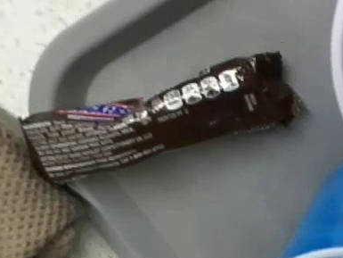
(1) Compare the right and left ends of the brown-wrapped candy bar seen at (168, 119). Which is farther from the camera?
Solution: left
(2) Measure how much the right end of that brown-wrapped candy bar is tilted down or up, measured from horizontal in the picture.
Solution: up by 17°
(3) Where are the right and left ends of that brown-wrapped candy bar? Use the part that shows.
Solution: (294, 80) and (33, 160)
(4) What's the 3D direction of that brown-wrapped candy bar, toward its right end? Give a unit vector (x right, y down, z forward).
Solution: x=0.92, y=-0.32, z=-0.24
